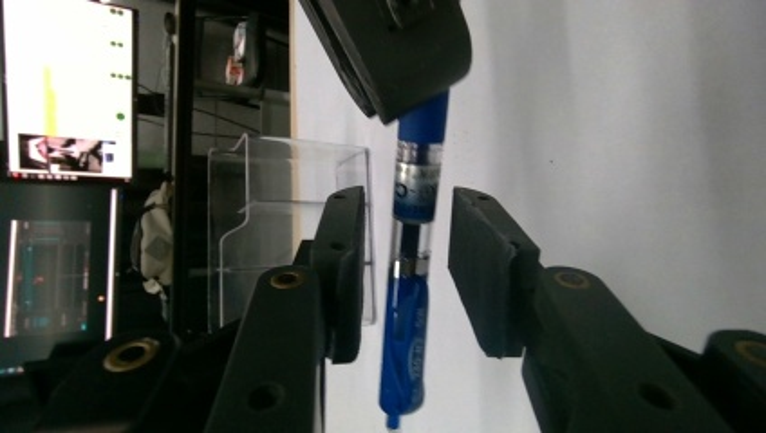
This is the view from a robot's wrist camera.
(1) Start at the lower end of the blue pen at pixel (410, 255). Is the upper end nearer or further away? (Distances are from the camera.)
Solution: nearer
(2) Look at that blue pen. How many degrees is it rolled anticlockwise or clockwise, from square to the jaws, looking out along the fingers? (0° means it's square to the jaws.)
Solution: clockwise by 3°
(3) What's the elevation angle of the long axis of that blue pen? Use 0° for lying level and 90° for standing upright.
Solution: 7°
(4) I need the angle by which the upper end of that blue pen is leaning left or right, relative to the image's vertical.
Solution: right by 4°
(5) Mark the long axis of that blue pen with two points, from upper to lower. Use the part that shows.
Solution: (423, 91) and (396, 431)
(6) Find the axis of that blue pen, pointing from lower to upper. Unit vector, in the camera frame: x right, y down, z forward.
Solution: (0.05, -0.95, -0.31)
